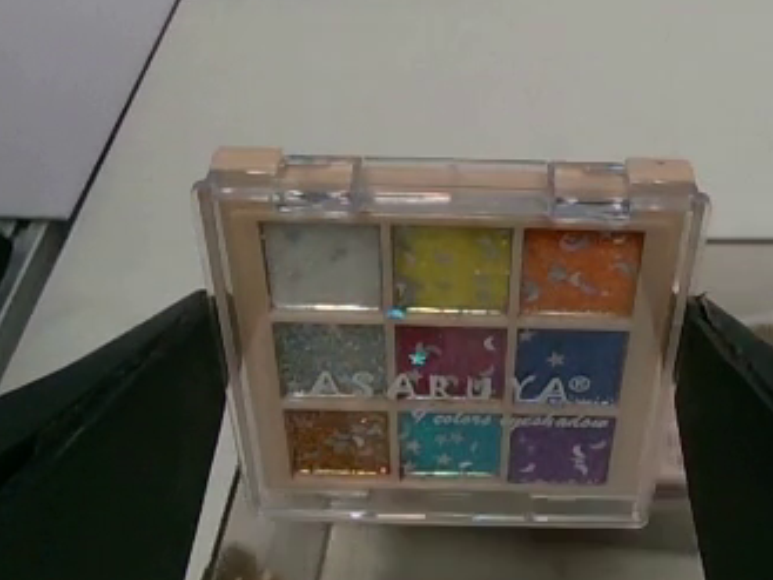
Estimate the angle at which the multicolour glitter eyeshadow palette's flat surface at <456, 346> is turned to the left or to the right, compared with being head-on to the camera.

To the left by 2°.

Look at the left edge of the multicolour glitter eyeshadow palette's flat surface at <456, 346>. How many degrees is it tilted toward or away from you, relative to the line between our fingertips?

Toward me by 1°.

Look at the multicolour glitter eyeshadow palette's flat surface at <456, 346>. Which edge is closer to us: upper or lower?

The upper edge.

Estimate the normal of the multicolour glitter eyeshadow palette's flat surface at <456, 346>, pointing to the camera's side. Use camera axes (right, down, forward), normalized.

[-0.09, 0.56, -0.82]

